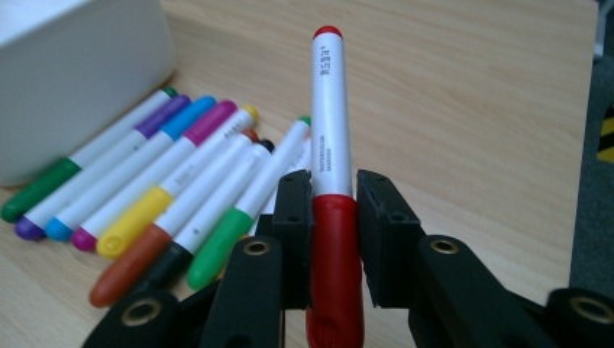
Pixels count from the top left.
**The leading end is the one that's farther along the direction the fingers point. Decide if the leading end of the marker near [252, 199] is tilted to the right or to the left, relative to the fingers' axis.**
to the right

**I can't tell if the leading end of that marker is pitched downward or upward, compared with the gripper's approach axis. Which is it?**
upward

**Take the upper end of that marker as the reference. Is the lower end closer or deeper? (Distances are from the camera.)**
closer

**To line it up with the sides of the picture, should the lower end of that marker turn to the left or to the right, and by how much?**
turn it 36 degrees to the right

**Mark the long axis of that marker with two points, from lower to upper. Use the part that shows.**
[189, 287] and [310, 118]

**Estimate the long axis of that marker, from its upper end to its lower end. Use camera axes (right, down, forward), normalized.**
[-0.45, 0.71, -0.54]

